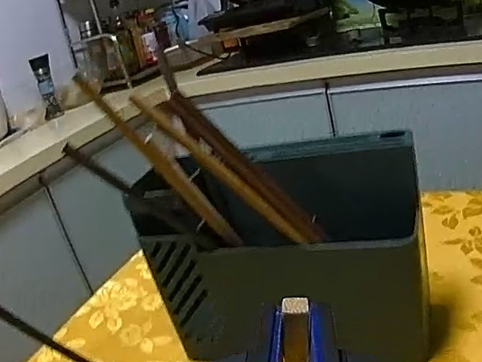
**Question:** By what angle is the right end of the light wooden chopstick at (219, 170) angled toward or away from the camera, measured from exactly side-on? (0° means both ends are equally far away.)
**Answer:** away by 9 degrees

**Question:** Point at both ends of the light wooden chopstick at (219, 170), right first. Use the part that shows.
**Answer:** (307, 245) and (132, 95)

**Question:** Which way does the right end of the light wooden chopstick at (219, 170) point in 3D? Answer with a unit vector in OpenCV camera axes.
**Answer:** x=0.74, y=0.64, z=0.20

